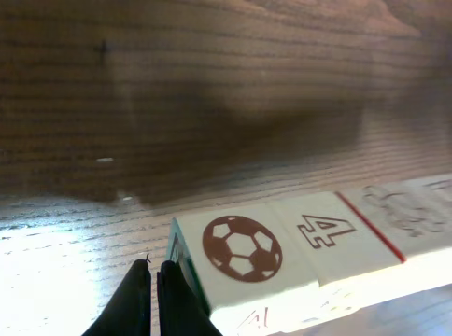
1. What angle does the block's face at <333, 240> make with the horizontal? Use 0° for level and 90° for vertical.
71°
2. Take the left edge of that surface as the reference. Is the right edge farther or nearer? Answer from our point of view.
farther
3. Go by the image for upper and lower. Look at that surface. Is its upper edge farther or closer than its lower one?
farther
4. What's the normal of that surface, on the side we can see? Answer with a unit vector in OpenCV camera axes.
x=0.24, y=-0.77, z=-0.59
